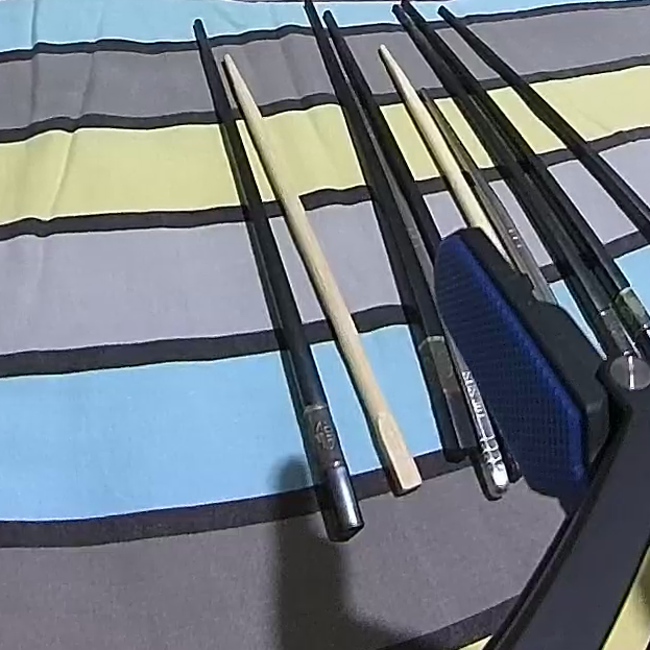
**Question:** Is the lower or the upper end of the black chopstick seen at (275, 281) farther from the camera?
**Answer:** upper

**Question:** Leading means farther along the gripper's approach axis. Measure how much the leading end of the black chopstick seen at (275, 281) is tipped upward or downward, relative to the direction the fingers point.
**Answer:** up by 20°

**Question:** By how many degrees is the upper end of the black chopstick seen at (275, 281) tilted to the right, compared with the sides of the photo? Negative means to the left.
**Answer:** -17

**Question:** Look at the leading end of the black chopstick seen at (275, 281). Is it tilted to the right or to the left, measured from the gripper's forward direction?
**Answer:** left

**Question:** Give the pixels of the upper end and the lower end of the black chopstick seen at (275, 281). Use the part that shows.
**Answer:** (196, 21) and (349, 538)

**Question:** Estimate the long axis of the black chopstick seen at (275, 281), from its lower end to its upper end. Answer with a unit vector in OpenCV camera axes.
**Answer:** (-0.29, -0.84, 0.45)

